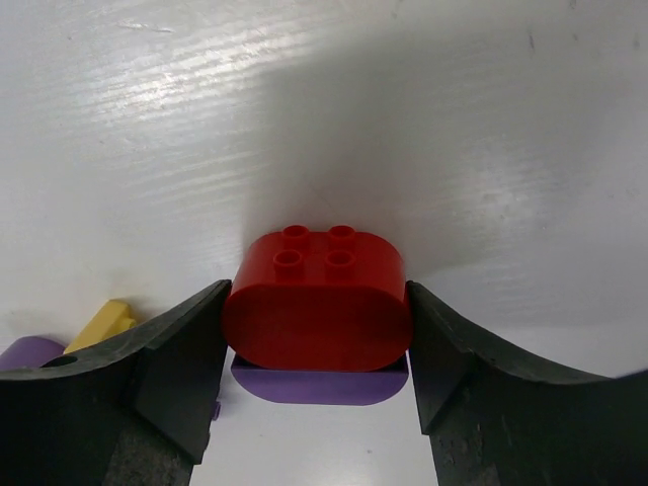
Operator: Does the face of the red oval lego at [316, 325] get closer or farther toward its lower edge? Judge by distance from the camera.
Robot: Farther.
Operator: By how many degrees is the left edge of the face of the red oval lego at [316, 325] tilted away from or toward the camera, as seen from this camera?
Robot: 8° away.
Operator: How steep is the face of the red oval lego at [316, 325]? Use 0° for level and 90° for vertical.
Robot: 1°.
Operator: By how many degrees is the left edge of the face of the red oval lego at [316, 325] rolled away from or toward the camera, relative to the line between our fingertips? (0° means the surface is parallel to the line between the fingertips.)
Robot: 4° away.
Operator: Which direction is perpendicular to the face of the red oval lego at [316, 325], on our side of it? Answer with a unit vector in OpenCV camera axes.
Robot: (-0.09, 0.49, -0.87)
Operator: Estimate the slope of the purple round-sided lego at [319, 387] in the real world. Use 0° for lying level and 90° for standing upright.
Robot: 0°.
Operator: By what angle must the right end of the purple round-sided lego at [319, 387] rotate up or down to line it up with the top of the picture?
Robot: Turn it 3° up.
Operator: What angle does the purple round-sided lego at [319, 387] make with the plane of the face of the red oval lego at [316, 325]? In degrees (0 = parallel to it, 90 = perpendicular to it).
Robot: 0°.
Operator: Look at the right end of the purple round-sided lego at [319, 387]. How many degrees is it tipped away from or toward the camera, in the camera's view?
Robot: 6° toward.
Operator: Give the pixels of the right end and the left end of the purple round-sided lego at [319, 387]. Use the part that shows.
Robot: [409, 391] and [229, 383]
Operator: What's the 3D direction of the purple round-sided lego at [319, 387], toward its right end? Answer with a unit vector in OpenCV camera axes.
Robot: (1.00, 0.02, -0.09)
